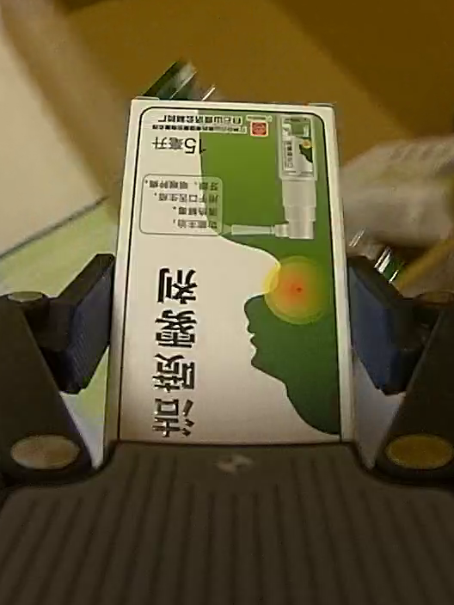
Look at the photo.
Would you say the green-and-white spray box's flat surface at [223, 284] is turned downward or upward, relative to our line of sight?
up

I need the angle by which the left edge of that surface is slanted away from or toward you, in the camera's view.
toward by 1 deg

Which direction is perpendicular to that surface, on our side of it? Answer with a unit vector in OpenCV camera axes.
x=0.02, y=-0.31, z=-0.95

